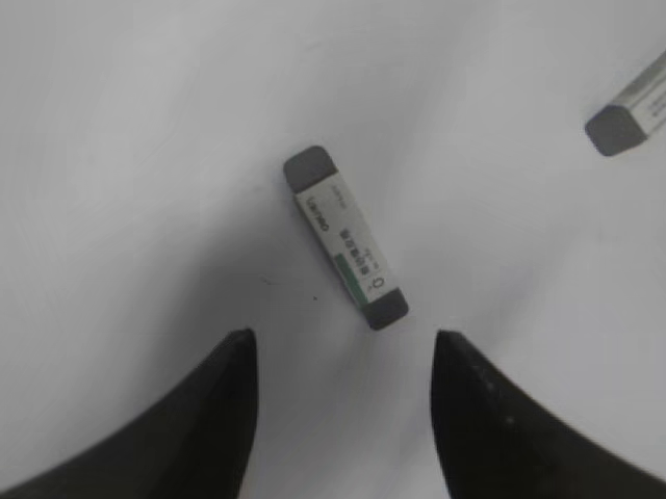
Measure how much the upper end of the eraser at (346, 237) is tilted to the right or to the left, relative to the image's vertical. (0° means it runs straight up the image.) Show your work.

Ends: upper (300, 153); lower (393, 322)
Result: to the left by 29 degrees

